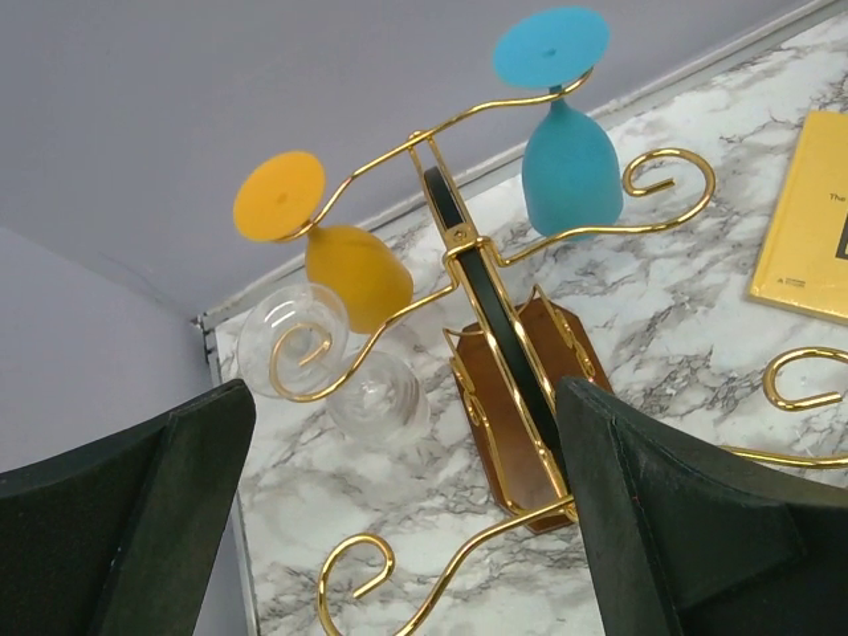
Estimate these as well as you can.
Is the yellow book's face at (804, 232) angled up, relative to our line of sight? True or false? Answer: True.
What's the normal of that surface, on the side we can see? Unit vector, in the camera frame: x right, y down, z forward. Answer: x=-0.32, y=-0.37, z=-0.87
